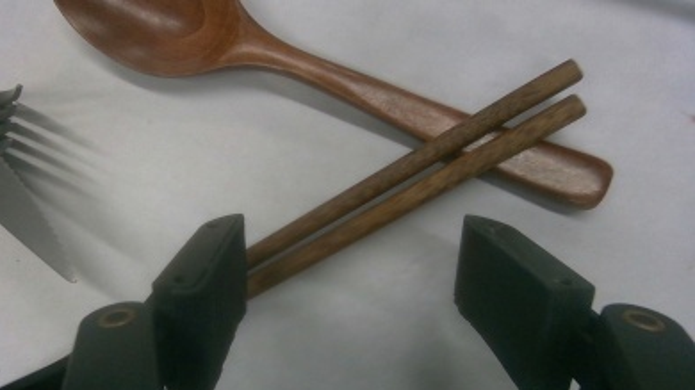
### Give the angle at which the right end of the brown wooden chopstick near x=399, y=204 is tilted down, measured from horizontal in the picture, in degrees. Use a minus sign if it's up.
-29

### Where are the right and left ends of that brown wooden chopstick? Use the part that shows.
x=582, y=104 and x=245, y=288

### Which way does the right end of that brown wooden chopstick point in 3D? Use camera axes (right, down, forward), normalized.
[0.87, -0.48, 0.01]

